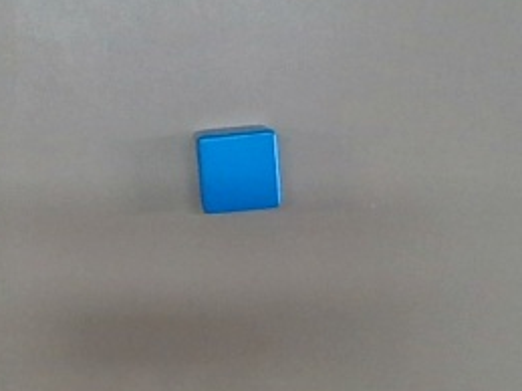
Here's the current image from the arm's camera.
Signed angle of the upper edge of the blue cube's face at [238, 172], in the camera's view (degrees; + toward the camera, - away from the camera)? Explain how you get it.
Normal (right, down, forward): (0.12, 0.15, -0.98)
Result: 7
